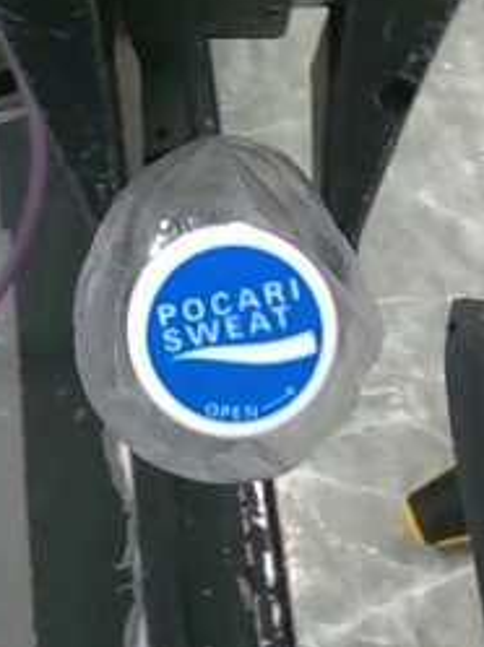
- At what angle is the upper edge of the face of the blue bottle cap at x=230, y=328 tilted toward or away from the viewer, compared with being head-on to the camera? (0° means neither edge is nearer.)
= toward the viewer by 3 degrees
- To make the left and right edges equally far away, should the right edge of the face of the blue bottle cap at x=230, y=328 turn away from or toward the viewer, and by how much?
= turn it toward the viewer by 2 degrees
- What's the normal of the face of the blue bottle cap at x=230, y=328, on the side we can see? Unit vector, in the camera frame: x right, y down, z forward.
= [0.05, 0.04, -1.00]
